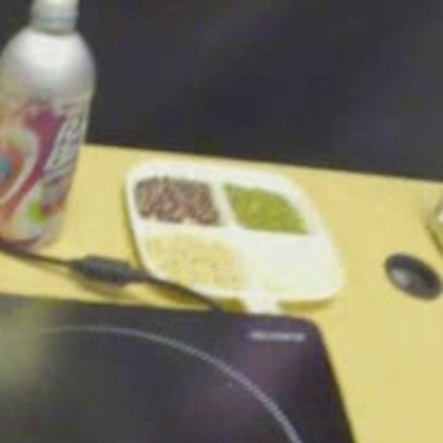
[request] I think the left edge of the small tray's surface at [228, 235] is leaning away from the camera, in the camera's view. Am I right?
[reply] no
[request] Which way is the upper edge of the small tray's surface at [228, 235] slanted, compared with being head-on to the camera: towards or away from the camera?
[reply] away
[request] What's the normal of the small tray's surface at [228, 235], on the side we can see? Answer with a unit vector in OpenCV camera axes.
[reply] (0.25, -0.79, -0.56)
